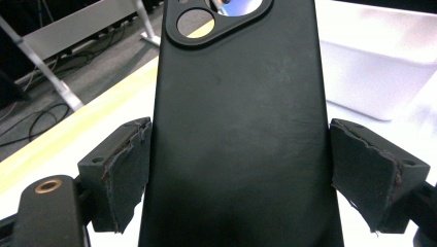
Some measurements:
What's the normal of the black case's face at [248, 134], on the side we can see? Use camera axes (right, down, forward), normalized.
(-0.04, -0.20, -0.98)
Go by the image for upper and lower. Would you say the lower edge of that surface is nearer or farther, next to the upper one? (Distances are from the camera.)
Nearer
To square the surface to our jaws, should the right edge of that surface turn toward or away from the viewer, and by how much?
Turn it away from the viewer by 2 deg
